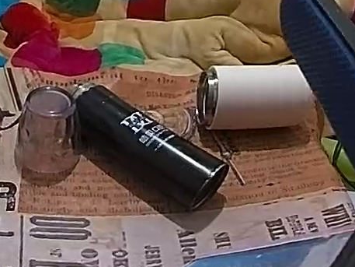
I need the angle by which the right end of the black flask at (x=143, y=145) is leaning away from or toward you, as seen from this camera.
24° toward.
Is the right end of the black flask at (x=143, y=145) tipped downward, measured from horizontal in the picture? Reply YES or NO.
YES
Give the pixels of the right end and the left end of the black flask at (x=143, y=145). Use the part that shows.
(x=215, y=194) and (x=73, y=91)
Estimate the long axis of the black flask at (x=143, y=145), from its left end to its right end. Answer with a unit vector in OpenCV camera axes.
[0.76, 0.55, -0.35]
